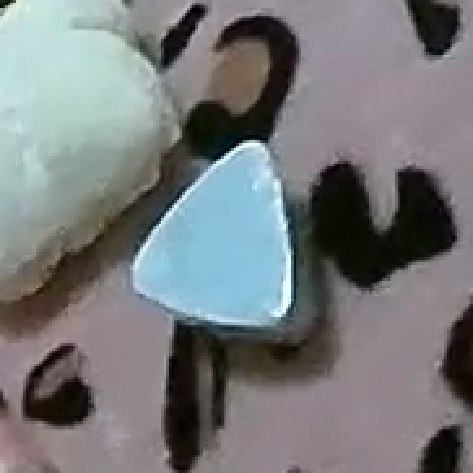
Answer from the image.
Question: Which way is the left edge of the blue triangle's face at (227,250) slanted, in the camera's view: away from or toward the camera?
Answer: away

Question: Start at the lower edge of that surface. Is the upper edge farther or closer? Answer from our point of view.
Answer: farther

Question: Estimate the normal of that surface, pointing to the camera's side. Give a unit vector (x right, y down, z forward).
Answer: x=-0.48, y=-0.37, z=-0.79

